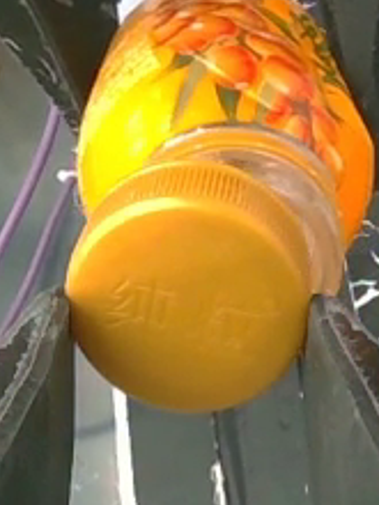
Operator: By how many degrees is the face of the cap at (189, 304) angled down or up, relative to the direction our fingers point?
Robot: 34° up
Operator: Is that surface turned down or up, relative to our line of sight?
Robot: down
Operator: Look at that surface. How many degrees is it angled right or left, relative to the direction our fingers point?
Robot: 5° left
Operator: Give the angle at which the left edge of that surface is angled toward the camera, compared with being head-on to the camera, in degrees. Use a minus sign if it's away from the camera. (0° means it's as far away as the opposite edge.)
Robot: -5
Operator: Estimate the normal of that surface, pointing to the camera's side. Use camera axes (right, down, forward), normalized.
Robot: [-0.09, 0.35, -0.93]
